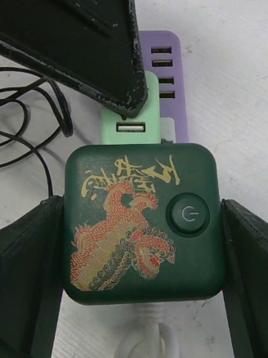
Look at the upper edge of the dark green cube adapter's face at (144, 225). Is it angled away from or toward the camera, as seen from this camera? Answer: Away.
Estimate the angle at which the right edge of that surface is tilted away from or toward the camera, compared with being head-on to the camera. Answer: 1° away.
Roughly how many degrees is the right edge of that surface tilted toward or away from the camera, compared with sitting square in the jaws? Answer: 2° away.
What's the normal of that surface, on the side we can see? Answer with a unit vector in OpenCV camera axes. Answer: (-0.01, -0.29, -0.96)
